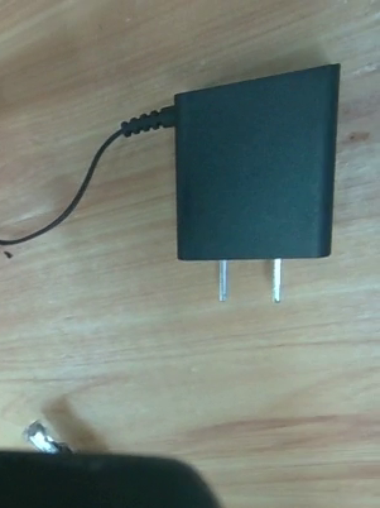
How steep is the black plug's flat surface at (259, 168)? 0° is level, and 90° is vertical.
1 deg
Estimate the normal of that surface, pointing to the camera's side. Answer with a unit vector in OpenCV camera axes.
(-0.08, 0.21, -0.97)
